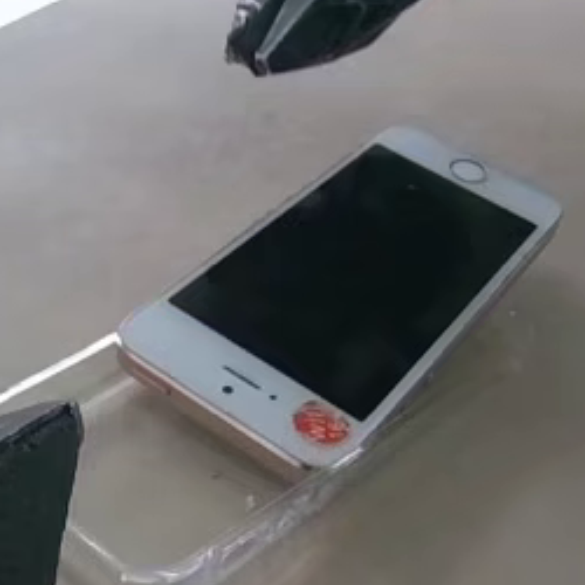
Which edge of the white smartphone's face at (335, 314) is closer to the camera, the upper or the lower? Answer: lower
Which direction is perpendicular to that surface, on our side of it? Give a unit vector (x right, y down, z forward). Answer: (0.09, -0.70, -0.71)
